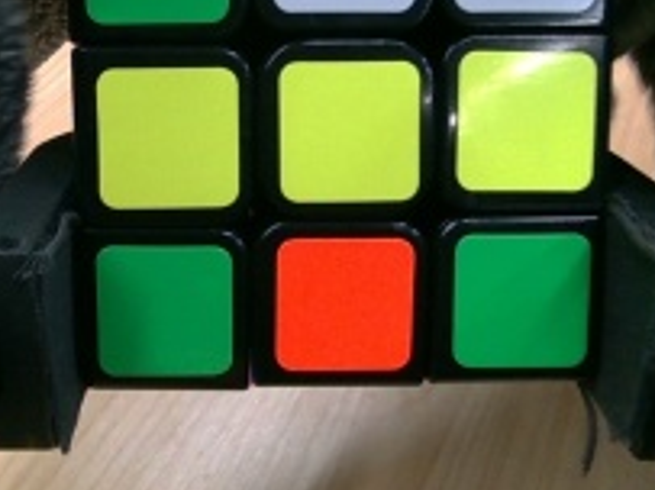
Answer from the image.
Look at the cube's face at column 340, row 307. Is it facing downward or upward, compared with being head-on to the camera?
Down.
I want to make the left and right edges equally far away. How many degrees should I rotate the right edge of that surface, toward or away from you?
Turn it 6° toward me.
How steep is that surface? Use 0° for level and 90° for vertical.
58°.
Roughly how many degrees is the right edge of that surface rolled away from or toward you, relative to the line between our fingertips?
2° toward.
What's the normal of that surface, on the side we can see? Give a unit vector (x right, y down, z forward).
[0.08, 0.26, -0.96]
